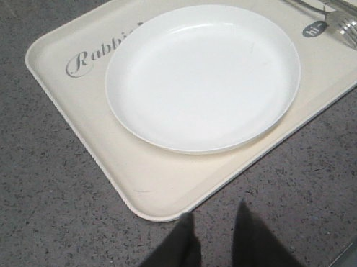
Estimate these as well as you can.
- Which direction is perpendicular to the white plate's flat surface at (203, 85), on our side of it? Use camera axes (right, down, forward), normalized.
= x=-0.17, y=-0.55, z=-0.82
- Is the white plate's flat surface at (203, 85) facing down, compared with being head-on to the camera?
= Nope.
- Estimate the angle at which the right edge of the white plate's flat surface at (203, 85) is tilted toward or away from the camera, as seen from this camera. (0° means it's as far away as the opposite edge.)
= Toward the camera by 8°.
